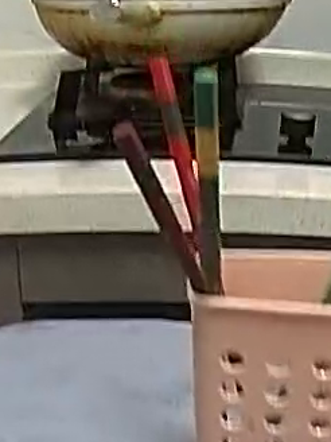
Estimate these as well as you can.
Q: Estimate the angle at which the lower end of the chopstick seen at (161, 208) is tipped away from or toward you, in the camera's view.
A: away by 25°
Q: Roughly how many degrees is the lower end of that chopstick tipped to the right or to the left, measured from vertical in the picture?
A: right by 27°
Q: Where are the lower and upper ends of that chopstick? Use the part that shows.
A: (205, 292) and (118, 123)
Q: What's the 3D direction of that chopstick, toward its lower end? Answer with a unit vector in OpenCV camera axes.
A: [0.42, 0.80, 0.43]
